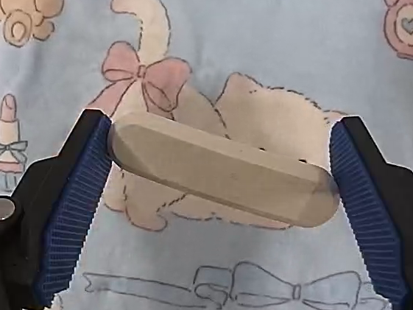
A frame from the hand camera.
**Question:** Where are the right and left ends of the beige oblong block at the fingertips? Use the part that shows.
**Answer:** (337,208) and (109,131)

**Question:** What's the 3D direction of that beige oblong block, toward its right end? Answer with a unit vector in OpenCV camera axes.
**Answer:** (0.94, 0.34, 0.04)

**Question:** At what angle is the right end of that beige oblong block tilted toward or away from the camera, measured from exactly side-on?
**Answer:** 5 degrees away.

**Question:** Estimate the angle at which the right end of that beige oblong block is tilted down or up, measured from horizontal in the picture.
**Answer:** 19 degrees down.

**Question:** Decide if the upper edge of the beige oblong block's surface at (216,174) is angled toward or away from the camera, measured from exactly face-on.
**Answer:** Toward.

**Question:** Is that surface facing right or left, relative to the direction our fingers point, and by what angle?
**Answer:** 2 degrees left.

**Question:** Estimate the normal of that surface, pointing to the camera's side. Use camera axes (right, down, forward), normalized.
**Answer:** (-0.06, 0.29, -0.96)

